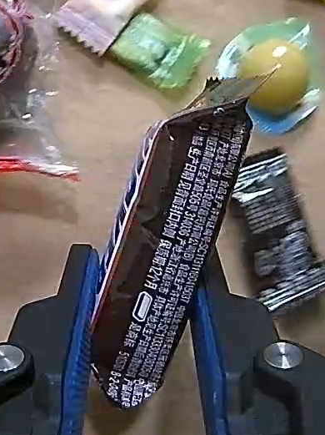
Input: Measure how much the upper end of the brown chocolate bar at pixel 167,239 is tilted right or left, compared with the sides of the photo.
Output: 19 deg right.
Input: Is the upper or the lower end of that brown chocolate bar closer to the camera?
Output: Upper.
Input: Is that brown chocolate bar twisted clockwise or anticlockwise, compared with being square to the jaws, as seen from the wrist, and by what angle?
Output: 18 deg clockwise.
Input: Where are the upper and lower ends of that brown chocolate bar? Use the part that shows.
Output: 221,71 and 108,404
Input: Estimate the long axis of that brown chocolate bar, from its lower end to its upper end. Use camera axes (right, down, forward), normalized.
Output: x=0.31, y=-0.94, z=-0.12
